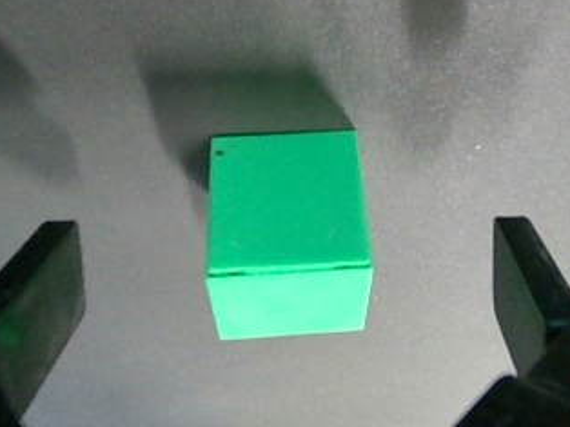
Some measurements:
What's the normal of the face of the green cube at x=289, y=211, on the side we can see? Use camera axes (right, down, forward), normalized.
x=-0.03, y=-0.41, z=-0.91

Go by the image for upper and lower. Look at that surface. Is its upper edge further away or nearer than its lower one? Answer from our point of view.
further away

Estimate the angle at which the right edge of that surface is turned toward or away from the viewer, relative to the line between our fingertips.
away by 3°

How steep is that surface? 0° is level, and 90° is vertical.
87°

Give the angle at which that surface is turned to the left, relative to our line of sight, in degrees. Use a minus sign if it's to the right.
1

